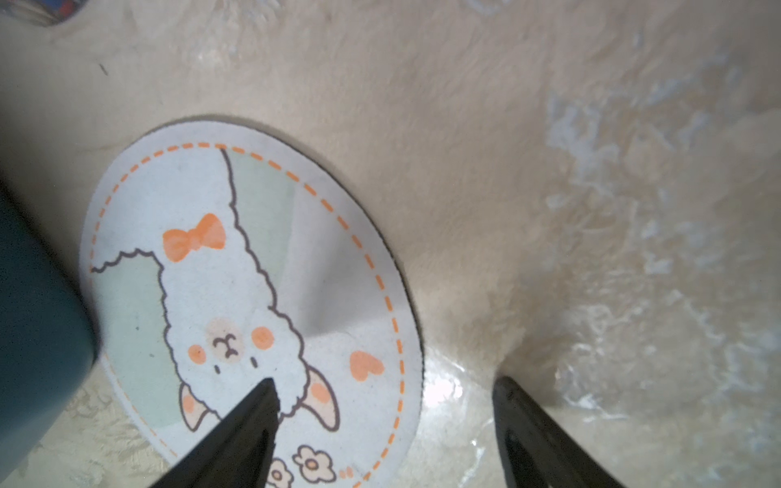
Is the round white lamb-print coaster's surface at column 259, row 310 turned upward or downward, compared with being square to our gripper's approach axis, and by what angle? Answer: 14° upward.
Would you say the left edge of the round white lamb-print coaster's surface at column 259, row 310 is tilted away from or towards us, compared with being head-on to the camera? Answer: Away from us.
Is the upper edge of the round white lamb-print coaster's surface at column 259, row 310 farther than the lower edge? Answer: No.
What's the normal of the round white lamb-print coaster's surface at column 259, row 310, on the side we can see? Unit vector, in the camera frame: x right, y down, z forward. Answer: [-0.24, 0.21, -0.95]
